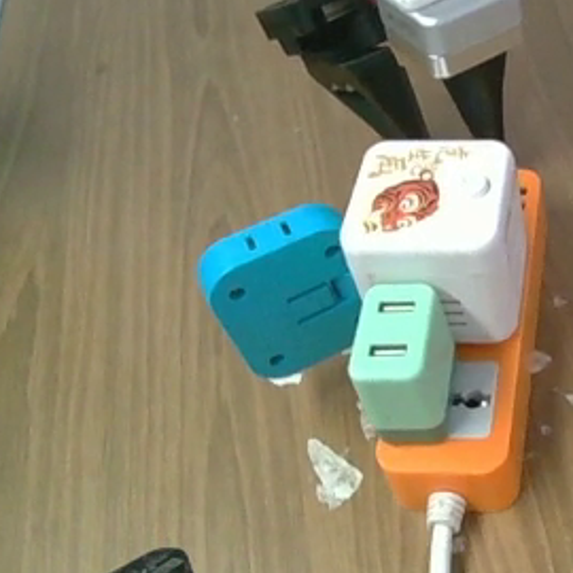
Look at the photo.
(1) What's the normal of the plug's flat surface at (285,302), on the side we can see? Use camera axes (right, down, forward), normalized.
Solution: [0.25, 0.62, -0.74]
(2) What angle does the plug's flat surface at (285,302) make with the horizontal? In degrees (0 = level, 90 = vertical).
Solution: 88°
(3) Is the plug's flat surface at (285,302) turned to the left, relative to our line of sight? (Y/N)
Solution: N
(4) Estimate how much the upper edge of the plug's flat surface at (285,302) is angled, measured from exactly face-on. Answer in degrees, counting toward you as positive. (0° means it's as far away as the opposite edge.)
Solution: 41
